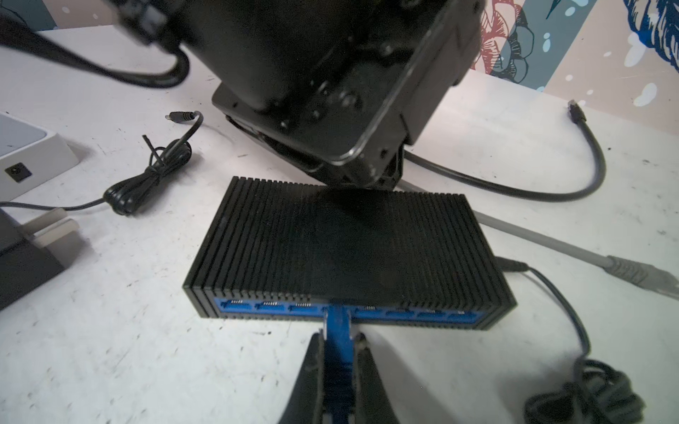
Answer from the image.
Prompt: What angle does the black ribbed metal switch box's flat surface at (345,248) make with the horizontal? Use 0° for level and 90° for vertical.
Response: 2 deg

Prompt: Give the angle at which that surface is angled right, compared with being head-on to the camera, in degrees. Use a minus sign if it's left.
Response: 6

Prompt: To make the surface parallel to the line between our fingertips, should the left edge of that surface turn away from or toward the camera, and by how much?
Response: turn it 3 deg away from the camera

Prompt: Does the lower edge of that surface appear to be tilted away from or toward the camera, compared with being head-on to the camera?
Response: toward the camera

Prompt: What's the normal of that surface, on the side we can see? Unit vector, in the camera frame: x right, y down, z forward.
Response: [0.07, -0.67, -0.74]

